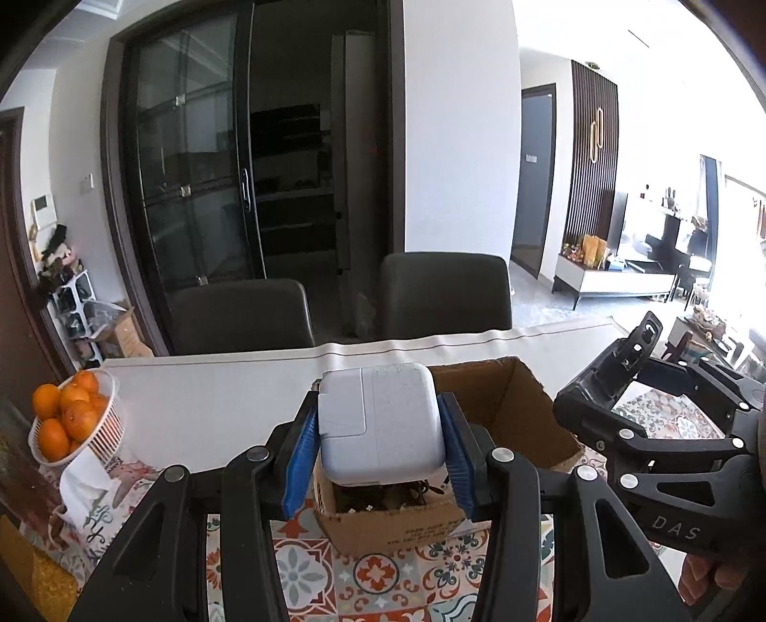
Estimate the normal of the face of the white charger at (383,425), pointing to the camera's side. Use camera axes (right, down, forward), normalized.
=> (-0.06, -0.60, -0.80)
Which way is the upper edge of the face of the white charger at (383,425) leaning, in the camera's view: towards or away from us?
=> away
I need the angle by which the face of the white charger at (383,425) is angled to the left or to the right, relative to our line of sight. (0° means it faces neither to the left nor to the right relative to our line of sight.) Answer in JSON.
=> {"direction": "left", "degrees": 3}
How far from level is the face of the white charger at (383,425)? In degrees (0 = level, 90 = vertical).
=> 24°
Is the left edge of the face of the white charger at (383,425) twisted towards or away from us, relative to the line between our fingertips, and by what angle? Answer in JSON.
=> {"direction": "away", "degrees": 5}
